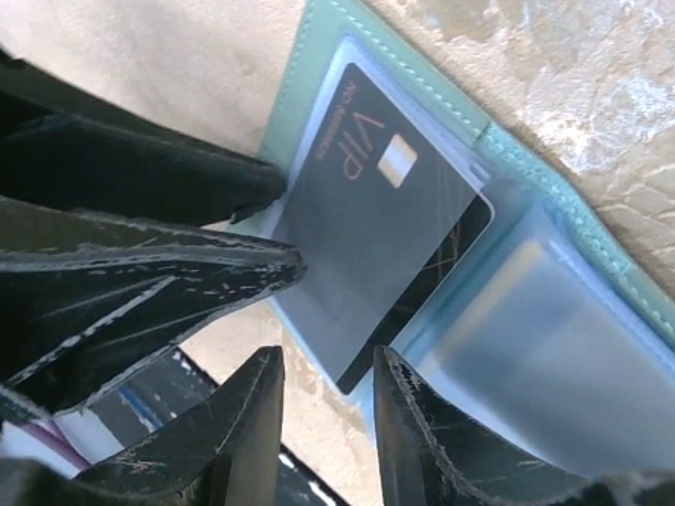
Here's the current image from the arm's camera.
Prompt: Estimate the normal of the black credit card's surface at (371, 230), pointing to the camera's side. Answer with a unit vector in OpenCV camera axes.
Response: (-0.71, 0.23, -0.67)

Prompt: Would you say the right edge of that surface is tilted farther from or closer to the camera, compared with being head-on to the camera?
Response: closer

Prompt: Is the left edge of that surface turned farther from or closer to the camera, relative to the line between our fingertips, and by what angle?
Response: 46° farther

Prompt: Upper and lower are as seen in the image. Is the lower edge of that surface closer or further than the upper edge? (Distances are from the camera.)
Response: further

